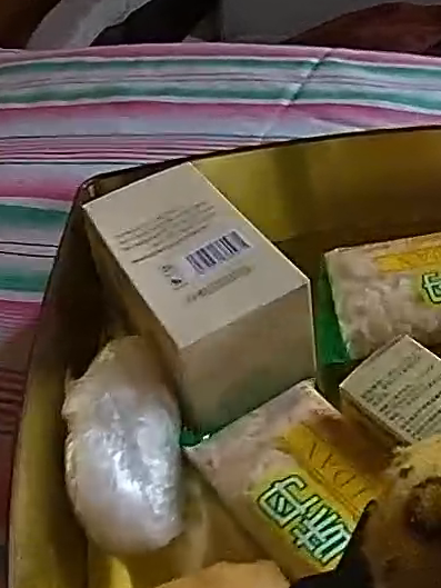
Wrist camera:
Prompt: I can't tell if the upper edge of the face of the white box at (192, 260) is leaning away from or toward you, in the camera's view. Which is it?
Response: Away

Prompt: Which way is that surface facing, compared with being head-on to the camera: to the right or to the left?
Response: Left

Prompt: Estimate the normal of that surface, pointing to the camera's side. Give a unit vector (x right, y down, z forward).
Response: (-0.15, -0.74, -0.66)

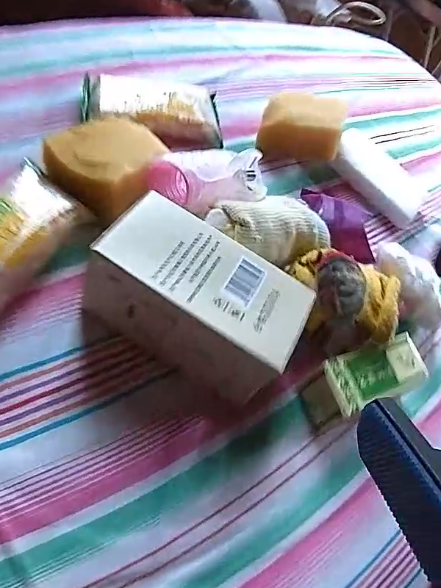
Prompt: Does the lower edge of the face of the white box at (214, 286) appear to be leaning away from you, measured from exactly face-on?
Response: No

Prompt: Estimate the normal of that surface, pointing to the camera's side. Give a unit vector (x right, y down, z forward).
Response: (0.34, -0.51, -0.79)

